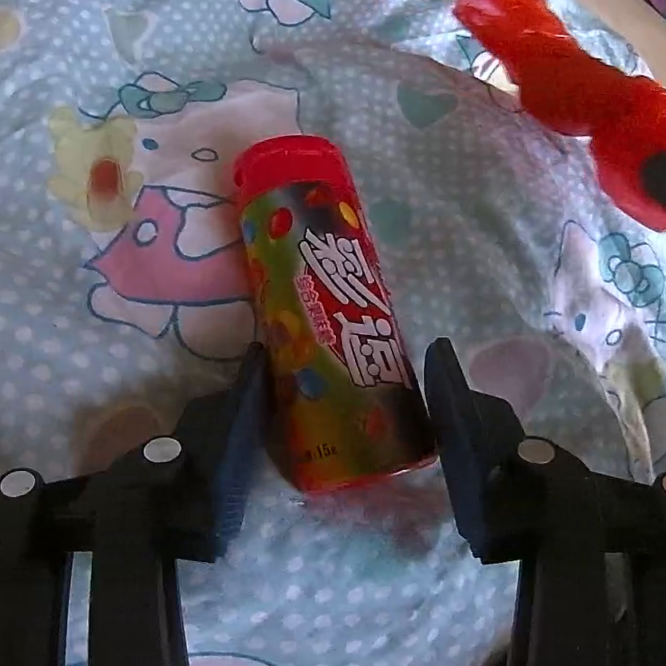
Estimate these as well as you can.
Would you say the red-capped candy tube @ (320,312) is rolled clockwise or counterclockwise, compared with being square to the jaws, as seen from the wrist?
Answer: counterclockwise
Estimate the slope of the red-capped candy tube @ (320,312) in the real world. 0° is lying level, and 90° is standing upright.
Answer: 2°
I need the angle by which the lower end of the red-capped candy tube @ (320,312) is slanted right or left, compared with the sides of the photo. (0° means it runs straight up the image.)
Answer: 13° right
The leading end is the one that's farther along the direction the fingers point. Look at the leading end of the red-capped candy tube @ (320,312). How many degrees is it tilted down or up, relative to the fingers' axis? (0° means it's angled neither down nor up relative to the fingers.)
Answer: 45° up
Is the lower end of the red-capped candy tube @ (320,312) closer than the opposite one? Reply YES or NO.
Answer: YES
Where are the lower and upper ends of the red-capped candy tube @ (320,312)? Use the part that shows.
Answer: (361,486) and (282,136)
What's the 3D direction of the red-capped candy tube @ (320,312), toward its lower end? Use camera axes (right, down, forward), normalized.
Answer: [0.22, 0.92, -0.32]
